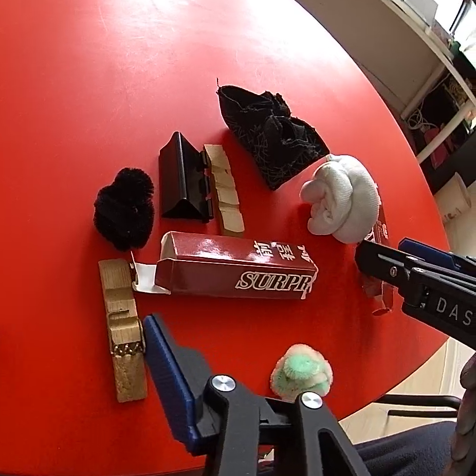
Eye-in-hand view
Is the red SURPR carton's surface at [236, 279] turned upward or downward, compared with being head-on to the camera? Down.
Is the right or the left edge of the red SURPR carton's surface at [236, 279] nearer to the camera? Left.
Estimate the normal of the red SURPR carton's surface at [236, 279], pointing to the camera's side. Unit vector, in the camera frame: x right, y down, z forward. x=0.46, y=0.25, z=-0.85
